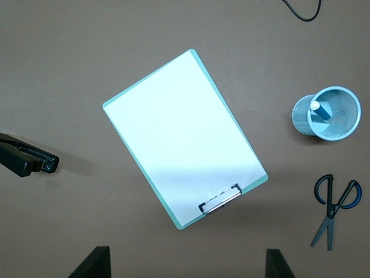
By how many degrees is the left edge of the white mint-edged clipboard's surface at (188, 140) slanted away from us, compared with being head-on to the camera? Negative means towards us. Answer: 6
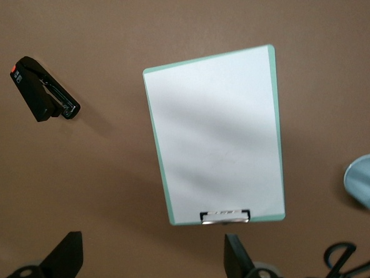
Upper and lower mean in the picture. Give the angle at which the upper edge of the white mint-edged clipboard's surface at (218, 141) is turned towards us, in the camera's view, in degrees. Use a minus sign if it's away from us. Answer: 12
